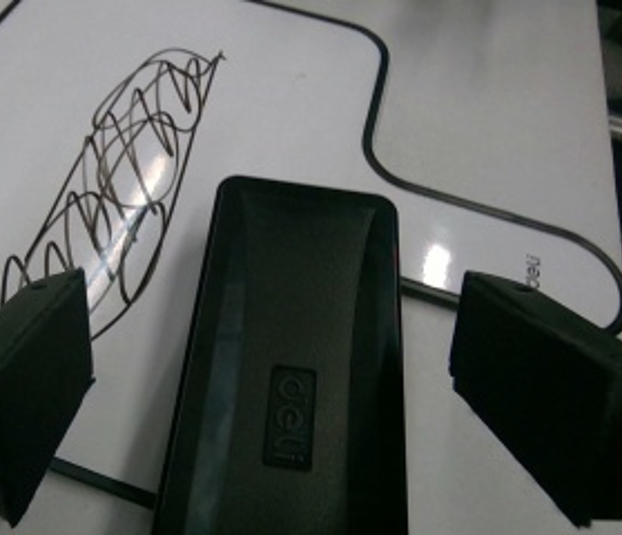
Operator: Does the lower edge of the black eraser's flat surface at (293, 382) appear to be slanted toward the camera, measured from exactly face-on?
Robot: yes
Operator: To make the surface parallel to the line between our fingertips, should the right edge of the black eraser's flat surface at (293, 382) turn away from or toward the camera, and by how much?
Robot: turn it 3° toward the camera
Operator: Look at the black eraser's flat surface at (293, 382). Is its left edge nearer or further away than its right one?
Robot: nearer
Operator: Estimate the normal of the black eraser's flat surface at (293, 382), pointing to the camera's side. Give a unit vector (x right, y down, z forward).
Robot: x=0.19, y=-0.47, z=-0.86
